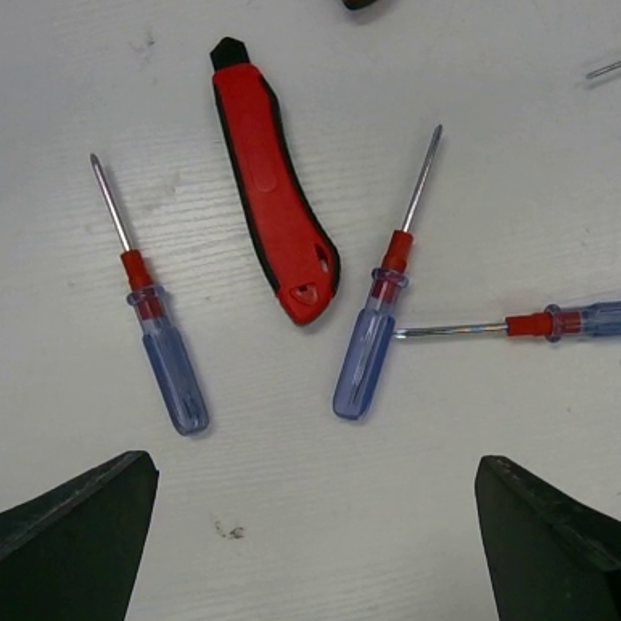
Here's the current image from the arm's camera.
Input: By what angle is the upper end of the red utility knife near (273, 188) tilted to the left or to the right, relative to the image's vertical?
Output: to the left by 19 degrees
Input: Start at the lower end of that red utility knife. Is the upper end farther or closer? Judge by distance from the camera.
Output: farther
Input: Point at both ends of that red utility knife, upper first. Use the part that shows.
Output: (222, 39) and (318, 319)
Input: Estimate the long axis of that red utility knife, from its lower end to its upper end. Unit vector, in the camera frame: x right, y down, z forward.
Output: (-0.32, -0.93, 0.15)
